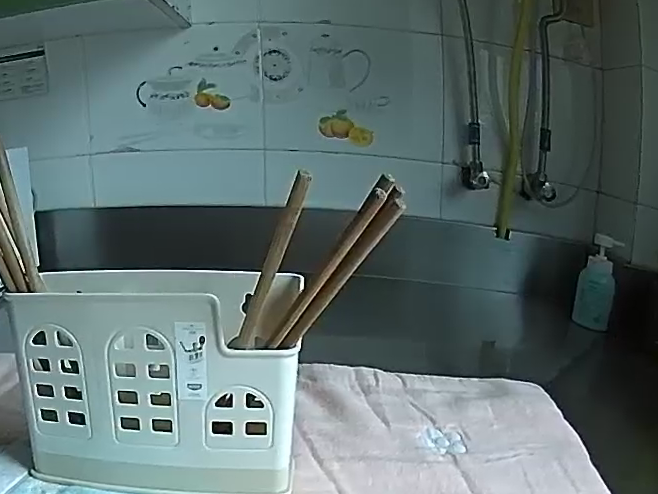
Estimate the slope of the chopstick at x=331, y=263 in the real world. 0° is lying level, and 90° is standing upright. 54 degrees
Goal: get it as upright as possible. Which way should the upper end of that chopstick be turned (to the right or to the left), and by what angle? Turn it left by 29 degrees
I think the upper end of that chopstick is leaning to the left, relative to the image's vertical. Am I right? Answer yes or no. No
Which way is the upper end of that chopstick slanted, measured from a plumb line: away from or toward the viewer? Toward
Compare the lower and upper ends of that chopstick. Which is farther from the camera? Lower
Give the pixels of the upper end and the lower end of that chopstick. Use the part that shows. x=391, y=178 and x=269, y=349
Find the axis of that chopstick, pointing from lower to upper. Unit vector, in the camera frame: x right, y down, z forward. x=0.49, y=-0.71, z=-0.51
